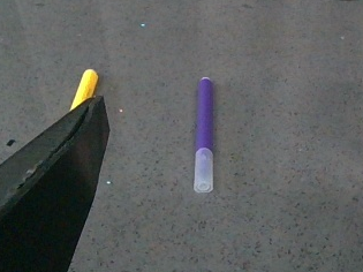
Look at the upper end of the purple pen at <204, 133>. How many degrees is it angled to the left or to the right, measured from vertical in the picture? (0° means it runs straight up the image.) Right by 1 deg.
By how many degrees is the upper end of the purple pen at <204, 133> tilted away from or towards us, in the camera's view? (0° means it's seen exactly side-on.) Away by 45 deg.
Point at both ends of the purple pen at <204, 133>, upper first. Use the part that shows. <206, 77> and <203, 191>
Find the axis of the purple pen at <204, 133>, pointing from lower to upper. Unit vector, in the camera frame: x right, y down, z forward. [0.05, -0.72, 0.69]
